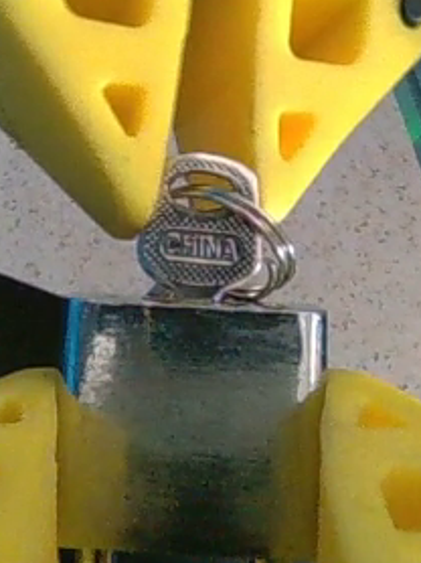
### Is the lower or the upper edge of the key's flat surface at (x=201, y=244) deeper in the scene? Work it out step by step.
Normal (right, down, forward): x=-0.05, y=-0.14, z=-0.99
Result: The upper edge.

